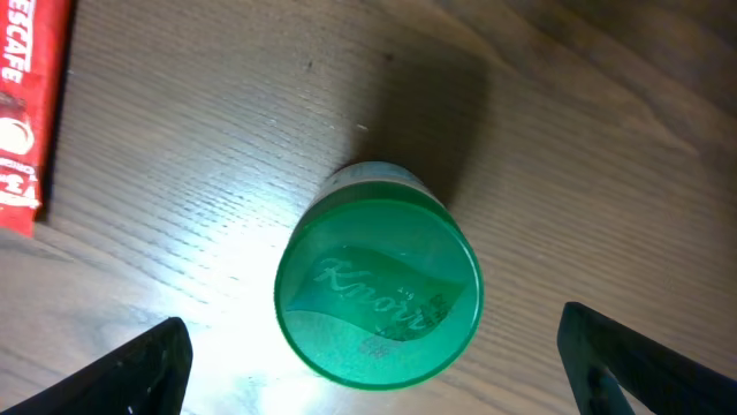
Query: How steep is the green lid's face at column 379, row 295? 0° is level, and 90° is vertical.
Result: 5 degrees
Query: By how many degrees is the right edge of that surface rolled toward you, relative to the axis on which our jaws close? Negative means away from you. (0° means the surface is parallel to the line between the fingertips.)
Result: -2
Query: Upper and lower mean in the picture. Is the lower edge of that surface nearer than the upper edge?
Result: No
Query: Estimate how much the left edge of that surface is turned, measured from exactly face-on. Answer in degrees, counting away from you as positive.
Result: -4
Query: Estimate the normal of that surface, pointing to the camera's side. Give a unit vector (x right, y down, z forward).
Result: [0.04, 0.16, -0.99]
